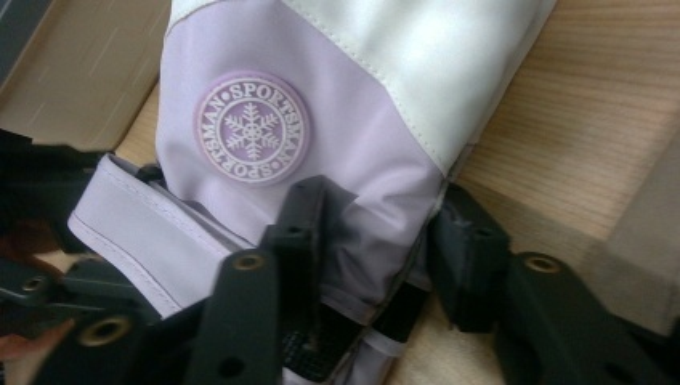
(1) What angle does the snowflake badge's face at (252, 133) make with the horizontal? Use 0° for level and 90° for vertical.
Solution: 42 deg.
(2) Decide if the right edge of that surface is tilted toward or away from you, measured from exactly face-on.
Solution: Toward.
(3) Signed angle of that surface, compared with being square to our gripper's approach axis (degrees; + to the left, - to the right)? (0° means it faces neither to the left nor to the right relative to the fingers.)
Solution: 7
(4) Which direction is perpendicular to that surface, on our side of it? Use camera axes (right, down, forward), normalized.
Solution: (-0.12, 0.24, -0.96)
